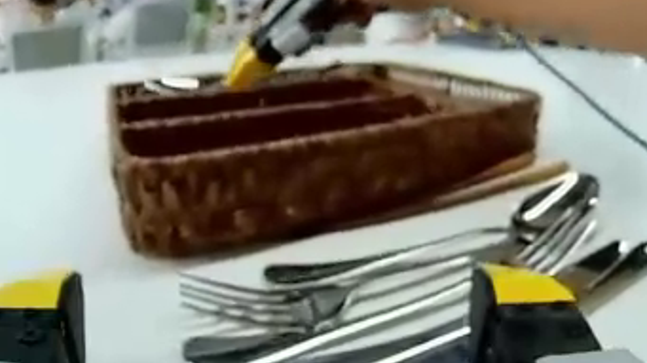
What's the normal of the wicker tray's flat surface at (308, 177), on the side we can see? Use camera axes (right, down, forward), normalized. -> [0.49, 0.29, -0.82]
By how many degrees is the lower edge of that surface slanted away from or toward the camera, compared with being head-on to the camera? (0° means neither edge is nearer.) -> away by 18°
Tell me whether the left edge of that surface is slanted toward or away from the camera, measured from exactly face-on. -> toward
